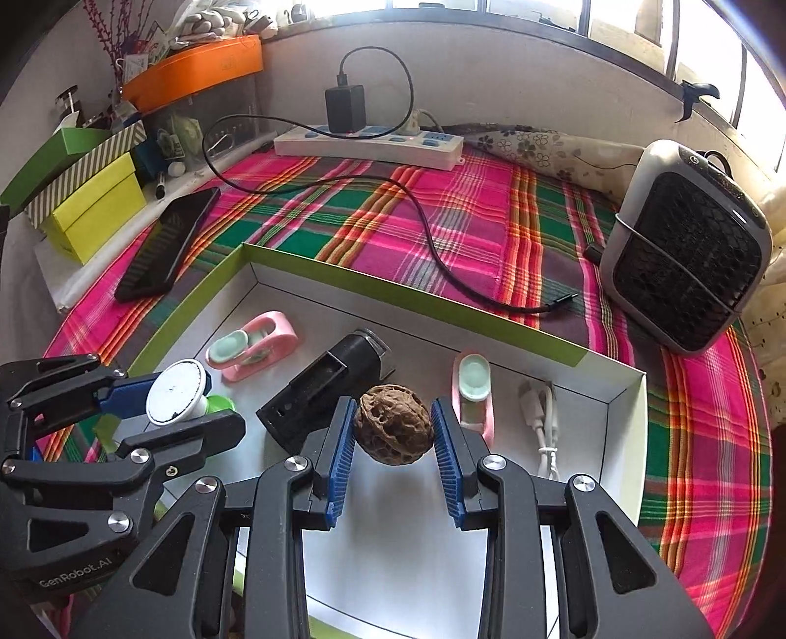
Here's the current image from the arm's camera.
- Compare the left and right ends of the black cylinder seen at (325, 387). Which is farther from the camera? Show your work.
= Ends: right (380, 339); left (270, 435)
Axis, left to right (right, down, forward): [0.68, -0.58, 0.44]
Result: the right end
